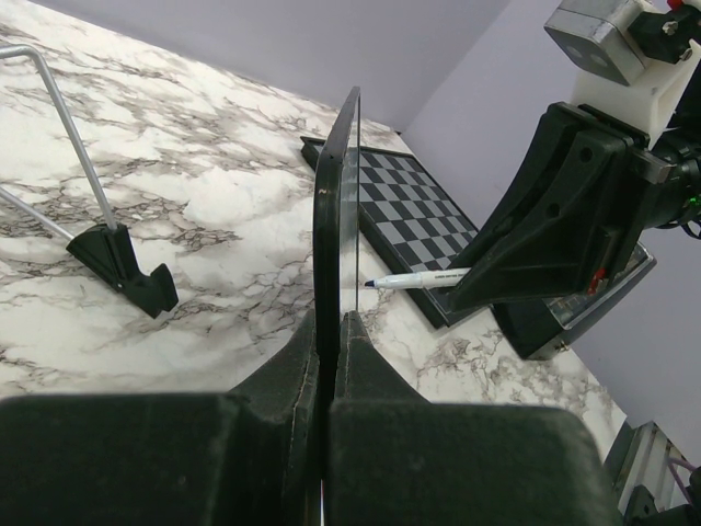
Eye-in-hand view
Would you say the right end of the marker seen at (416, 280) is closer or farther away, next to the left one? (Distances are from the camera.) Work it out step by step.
Ends: right (469, 276); left (365, 284)
Axis, left to right (right, down, forward): x=0.95, y=-0.05, z=0.30
Result: Farther away
